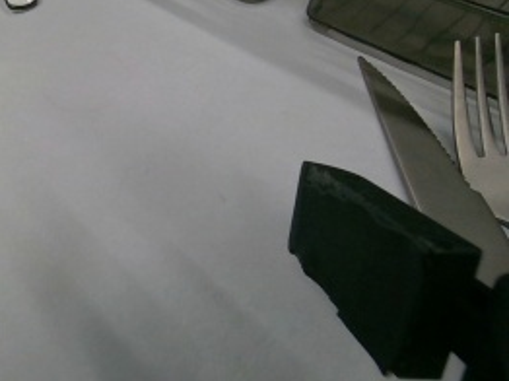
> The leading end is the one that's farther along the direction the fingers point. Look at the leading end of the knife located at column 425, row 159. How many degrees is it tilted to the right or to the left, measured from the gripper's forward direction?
0 degrees
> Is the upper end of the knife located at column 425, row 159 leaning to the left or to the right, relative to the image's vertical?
left
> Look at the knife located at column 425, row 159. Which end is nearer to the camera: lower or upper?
lower
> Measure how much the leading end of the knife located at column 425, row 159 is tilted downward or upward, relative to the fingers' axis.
32 degrees up
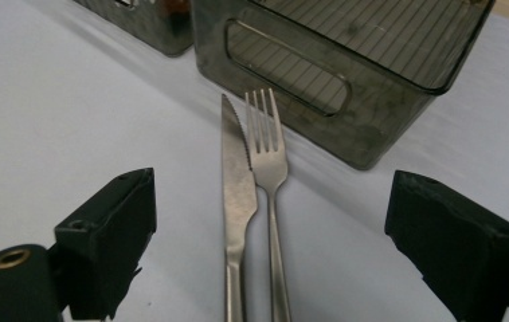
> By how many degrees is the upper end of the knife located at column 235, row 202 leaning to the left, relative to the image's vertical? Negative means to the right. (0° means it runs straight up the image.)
1
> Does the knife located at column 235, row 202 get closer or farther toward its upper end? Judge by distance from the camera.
farther
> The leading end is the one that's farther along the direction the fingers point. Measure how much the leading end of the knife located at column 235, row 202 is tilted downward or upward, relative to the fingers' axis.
41 degrees up
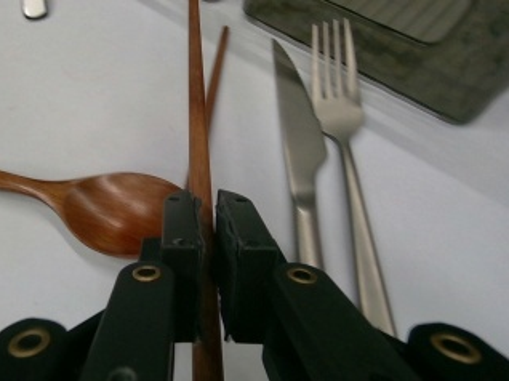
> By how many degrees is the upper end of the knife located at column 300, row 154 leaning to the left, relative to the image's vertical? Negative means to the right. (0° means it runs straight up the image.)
7
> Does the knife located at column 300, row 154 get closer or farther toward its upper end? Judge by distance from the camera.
farther
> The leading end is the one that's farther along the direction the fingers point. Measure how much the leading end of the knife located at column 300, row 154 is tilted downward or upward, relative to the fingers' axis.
42 degrees up
